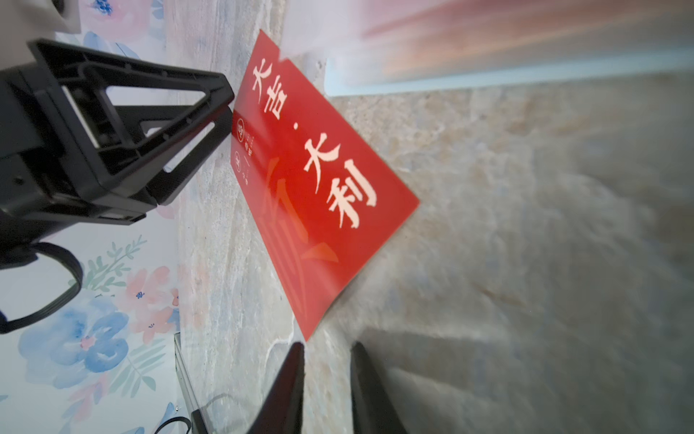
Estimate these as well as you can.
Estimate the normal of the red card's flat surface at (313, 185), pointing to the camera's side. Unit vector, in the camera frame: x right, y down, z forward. [-0.71, 0.04, -0.71]
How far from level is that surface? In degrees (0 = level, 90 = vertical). 1°
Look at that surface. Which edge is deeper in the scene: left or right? Left
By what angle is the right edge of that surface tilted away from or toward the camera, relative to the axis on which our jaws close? 48° toward
